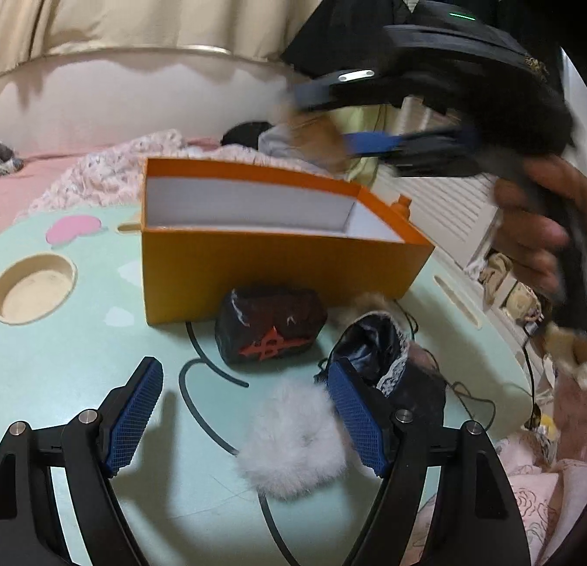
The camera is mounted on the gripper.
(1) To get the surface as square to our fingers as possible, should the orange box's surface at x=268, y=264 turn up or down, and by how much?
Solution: Turn it 31 degrees up.
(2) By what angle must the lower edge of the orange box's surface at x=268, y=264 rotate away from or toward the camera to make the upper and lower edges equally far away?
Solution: Turn it 42 degrees toward the camera.
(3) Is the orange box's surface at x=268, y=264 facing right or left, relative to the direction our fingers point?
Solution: Right.
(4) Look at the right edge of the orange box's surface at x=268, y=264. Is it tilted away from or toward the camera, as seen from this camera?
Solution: Away.
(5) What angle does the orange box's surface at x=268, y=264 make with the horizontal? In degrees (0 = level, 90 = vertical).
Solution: 88 degrees.
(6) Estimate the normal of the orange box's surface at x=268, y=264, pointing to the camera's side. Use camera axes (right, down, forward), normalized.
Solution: x=0.39, y=0.68, z=-0.62
